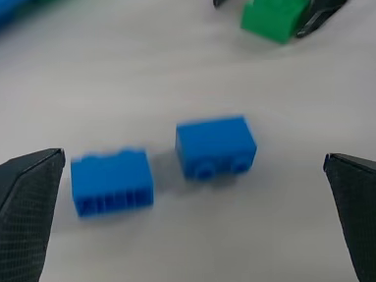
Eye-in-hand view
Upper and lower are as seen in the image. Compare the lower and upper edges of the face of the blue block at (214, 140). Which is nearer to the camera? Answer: The lower edge
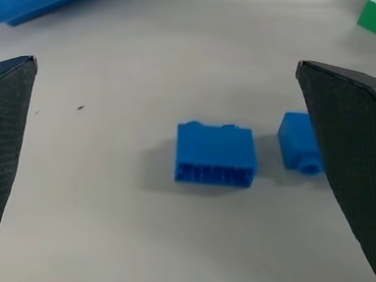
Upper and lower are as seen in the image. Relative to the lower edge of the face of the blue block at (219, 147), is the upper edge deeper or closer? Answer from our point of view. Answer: Deeper
